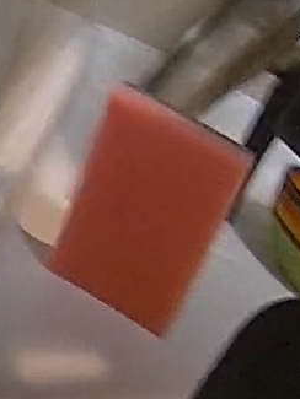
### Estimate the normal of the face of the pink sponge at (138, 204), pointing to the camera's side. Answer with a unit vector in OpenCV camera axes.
x=-0.17, y=0.34, z=-0.93

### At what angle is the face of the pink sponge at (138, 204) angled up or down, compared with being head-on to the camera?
20° down.

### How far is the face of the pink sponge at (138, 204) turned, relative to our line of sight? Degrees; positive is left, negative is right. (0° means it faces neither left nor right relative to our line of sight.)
11

